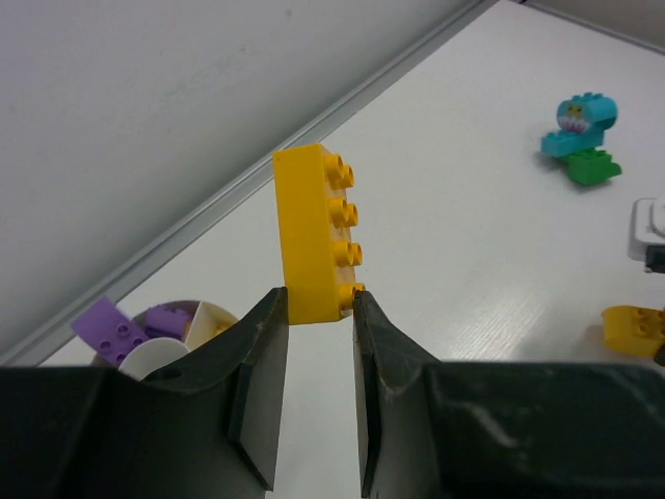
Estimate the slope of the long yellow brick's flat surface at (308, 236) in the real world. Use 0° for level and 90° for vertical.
29 deg
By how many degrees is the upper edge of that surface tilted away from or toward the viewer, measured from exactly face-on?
4 deg away
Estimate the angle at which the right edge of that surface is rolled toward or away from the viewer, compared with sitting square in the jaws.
10 deg toward
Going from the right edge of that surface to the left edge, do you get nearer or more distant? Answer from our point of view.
More distant
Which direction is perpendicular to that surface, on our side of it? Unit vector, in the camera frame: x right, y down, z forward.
[-0.19, -0.04, -0.98]
